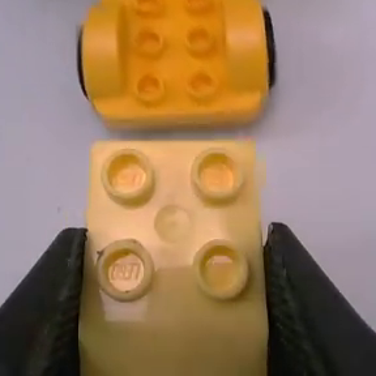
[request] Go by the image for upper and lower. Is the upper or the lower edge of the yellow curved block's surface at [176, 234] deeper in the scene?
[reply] Upper.
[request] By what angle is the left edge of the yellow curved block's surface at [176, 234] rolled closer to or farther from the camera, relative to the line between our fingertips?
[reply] 0 degrees.
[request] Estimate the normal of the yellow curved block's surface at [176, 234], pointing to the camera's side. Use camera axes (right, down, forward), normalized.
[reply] (0.01, -0.23, -0.97)
